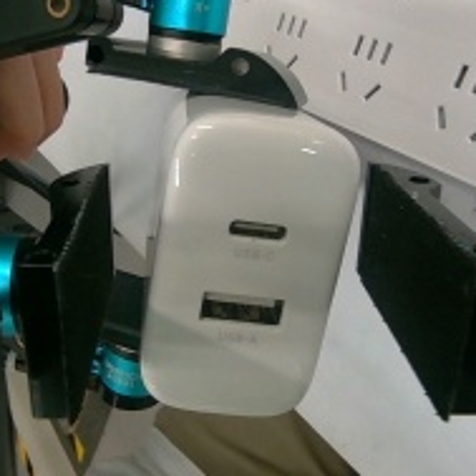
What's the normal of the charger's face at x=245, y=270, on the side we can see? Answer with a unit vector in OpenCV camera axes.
[0.05, 0.35, -0.94]
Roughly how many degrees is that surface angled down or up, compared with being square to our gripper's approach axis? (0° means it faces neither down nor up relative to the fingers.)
up by 4 deg
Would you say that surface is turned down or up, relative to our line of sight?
down
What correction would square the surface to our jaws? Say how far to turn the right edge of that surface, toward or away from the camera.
turn it away from the camera by 3 deg
